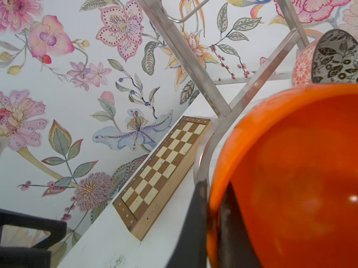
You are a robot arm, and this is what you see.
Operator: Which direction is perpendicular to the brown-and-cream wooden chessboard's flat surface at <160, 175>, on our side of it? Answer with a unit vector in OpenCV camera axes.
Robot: x=-0.59, y=-0.66, z=-0.46
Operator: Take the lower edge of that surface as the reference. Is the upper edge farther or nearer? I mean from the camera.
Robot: farther
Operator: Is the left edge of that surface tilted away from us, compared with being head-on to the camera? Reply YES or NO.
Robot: YES
